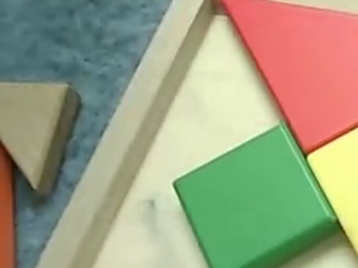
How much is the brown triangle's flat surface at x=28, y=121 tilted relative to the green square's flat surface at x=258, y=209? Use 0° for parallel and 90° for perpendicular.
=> 5 deg
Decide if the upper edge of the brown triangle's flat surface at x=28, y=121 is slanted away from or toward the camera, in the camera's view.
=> Away
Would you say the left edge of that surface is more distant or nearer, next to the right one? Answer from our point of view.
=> More distant
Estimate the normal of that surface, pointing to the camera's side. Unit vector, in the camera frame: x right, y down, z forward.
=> [-0.38, -0.47, -0.80]
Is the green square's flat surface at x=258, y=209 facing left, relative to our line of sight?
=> Yes
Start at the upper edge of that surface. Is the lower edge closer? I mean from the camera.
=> Yes
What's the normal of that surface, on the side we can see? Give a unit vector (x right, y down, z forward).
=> [-0.46, -0.46, -0.76]
